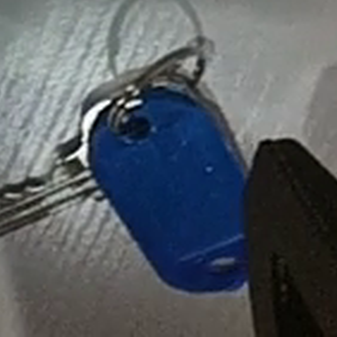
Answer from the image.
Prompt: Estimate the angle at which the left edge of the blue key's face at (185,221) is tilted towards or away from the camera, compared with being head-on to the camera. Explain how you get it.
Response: Normal (right, down, forward): x=0.08, y=0.65, z=-0.76
Result: 8° towards the camera

